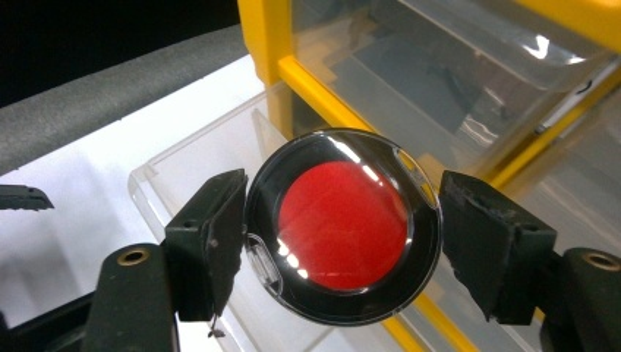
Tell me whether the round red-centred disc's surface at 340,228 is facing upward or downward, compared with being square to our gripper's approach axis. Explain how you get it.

Normal (right, down, forward): x=-0.04, y=-0.32, z=-0.95
Fingers: x=-0.01, y=-0.31, z=0.95
Result: upward

